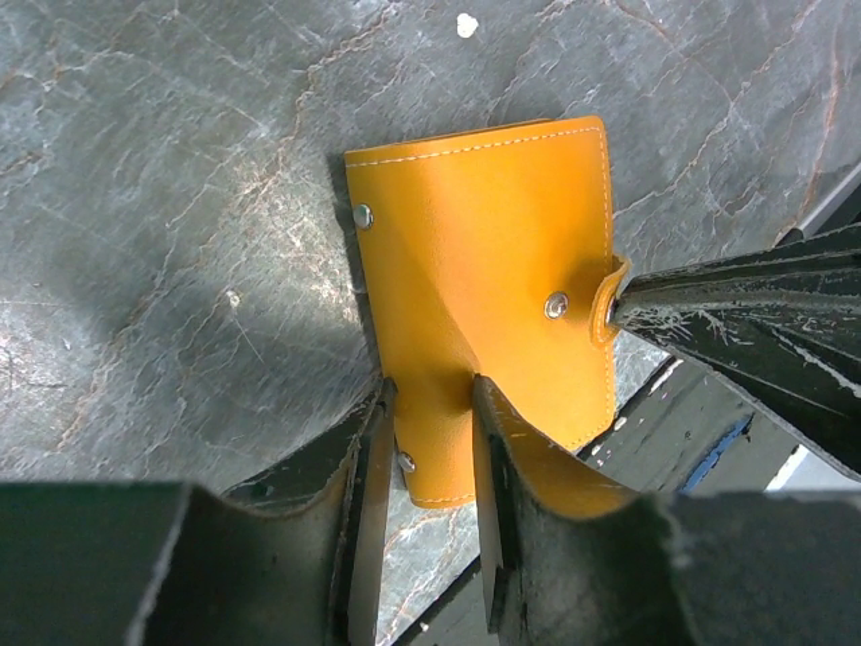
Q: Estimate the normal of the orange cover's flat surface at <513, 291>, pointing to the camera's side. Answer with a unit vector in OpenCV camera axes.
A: (0.43, 0.26, -0.87)
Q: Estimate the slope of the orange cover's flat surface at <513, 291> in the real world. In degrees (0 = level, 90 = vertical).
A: 6 deg.
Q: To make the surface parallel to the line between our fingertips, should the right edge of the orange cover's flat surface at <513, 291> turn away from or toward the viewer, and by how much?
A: Turn it toward the viewer by 26 deg.
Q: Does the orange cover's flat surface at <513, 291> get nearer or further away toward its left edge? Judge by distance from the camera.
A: Nearer.
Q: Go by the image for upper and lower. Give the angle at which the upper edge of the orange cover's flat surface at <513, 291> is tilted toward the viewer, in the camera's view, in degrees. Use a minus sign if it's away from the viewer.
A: 15
